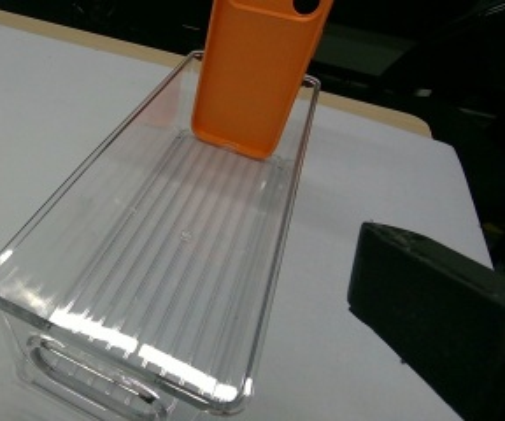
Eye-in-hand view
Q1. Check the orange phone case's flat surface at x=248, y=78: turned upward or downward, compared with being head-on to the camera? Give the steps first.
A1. Normal (right, down, forward): x=-0.23, y=0.58, z=-0.78
Result: Down.

